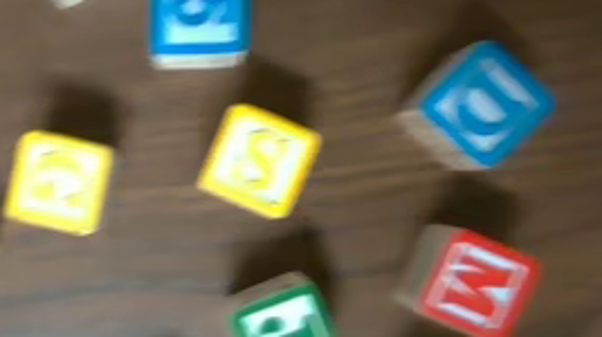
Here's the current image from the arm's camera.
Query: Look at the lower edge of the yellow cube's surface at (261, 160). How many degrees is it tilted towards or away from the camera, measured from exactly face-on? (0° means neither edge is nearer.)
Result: 1° towards.
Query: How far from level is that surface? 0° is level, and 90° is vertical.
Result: 2°.
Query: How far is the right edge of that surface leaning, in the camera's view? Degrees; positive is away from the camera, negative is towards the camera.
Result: 4
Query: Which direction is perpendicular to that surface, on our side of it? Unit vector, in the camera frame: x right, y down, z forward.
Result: x=0.12, y=0.00, z=-0.99
